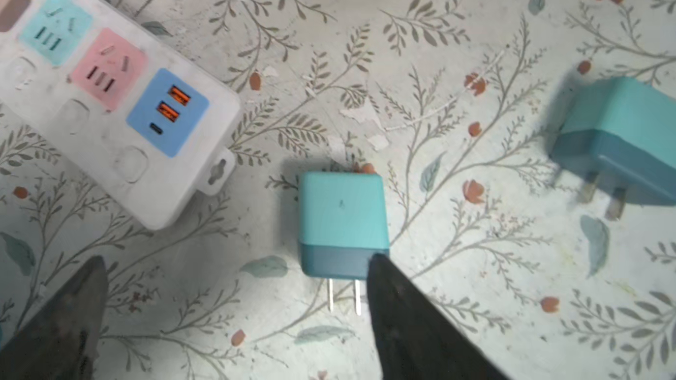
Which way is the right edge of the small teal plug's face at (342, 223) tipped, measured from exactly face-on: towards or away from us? away
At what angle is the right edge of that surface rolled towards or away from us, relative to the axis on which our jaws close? towards by 8°
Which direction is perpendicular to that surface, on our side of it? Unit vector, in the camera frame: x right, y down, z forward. x=0.16, y=0.01, z=-0.99
